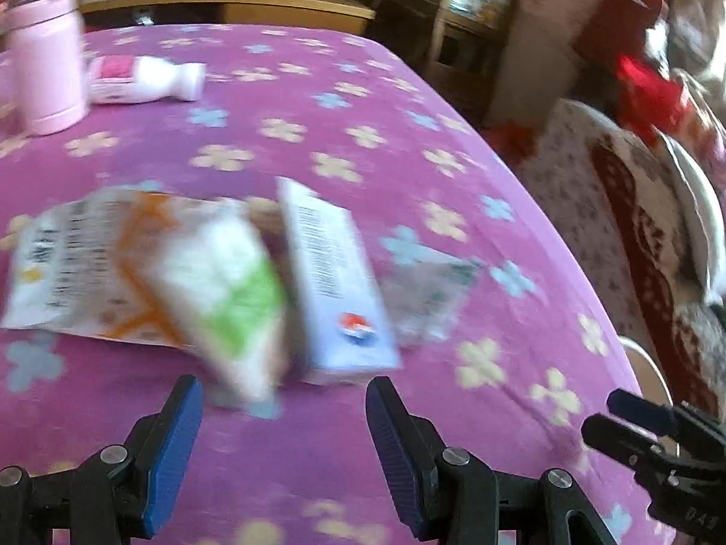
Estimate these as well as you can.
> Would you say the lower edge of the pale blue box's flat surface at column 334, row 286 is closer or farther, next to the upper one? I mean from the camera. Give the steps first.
Normal (right, down, forward): x=0.53, y=-0.56, z=-0.64
Result: closer
